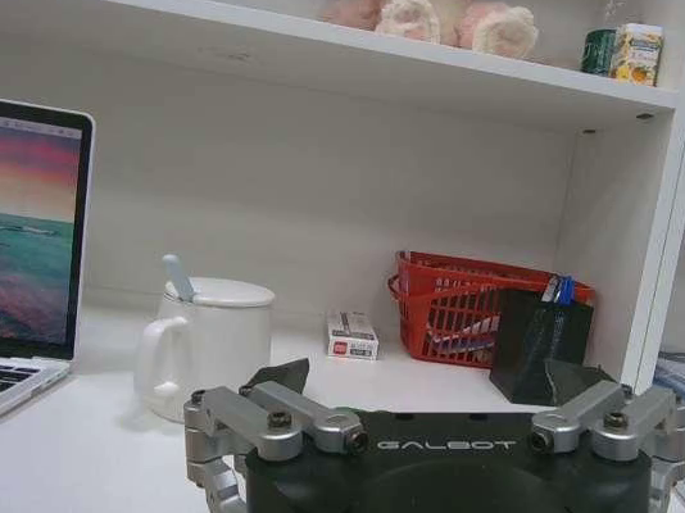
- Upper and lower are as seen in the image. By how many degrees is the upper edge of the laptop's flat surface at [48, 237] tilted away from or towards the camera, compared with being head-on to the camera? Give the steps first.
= Normal (right, down, forward): x=-0.04, y=0.14, z=-0.99
Result: 7° towards
